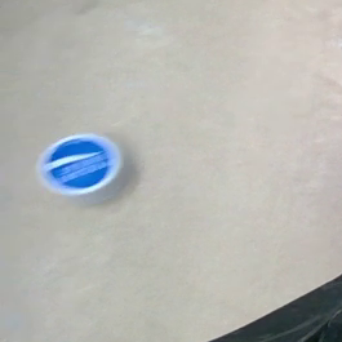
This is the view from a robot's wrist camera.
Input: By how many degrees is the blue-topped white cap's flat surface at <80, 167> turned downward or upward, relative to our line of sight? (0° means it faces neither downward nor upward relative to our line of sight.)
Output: 16° upward
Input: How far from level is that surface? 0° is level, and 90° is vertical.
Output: 2°
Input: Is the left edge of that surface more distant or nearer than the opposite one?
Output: More distant
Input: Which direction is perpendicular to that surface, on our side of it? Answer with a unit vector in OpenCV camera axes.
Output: [-0.22, -0.25, -0.94]
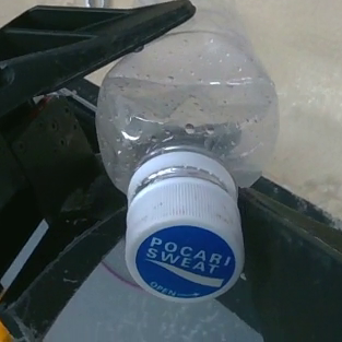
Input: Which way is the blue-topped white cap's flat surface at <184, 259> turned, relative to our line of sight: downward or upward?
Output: Downward
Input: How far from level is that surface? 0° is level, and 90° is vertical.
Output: 38°
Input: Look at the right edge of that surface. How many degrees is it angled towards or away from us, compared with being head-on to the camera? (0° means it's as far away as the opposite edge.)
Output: 0°
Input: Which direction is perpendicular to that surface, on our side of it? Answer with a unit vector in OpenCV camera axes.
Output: [-0.01, 0.53, -0.85]
